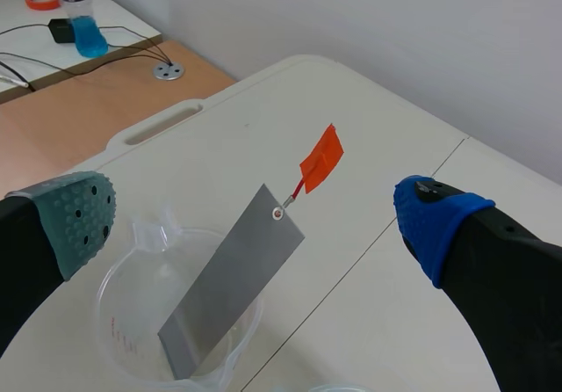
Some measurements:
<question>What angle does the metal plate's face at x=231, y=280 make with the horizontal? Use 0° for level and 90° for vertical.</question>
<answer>54°</answer>
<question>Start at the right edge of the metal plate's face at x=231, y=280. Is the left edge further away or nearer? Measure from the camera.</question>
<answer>Further away</answer>
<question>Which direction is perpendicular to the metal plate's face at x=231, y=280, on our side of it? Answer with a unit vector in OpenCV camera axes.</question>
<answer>x=-0.64, y=-0.06, z=-0.77</answer>
